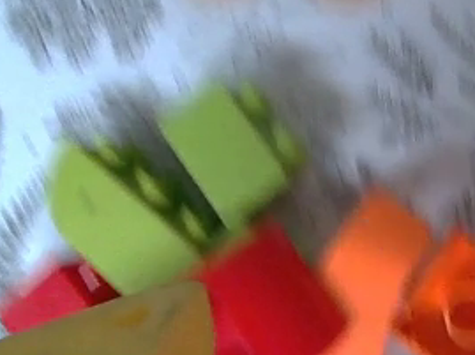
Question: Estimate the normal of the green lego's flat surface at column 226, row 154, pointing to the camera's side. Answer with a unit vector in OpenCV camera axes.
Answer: x=-0.24, y=-0.01, z=-0.97

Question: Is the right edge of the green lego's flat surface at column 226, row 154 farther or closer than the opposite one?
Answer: Closer

